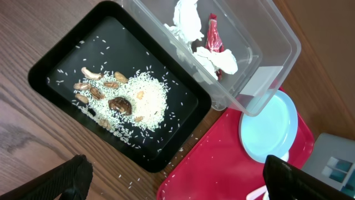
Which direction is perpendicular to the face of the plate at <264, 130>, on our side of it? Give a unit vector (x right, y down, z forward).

x=0.33, y=0.07, z=-0.94

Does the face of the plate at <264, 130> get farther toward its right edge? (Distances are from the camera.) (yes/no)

Yes.

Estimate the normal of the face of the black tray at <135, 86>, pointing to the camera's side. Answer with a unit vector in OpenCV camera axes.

x=0.34, y=0.06, z=-0.94

